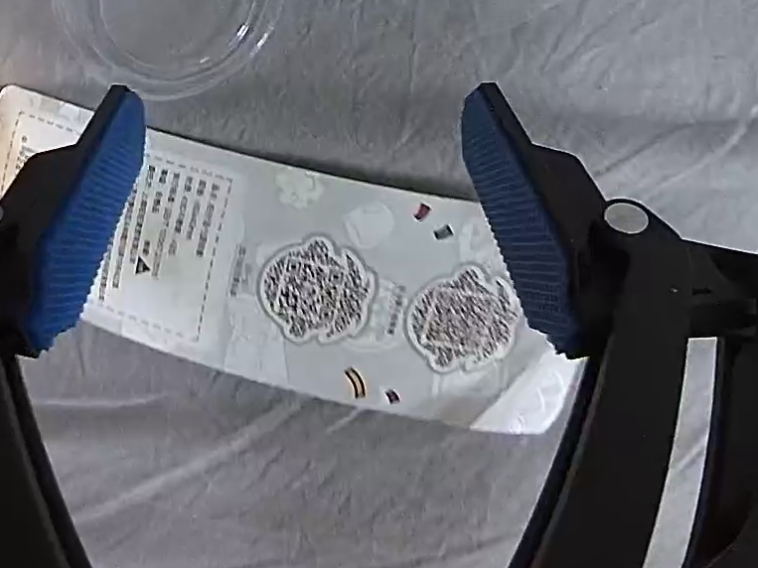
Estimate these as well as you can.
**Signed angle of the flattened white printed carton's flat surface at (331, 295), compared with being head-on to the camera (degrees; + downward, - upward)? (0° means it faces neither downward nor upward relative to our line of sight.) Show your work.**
Normal (right, down, forward): (-0.05, 0.24, -0.97)
Result: 15

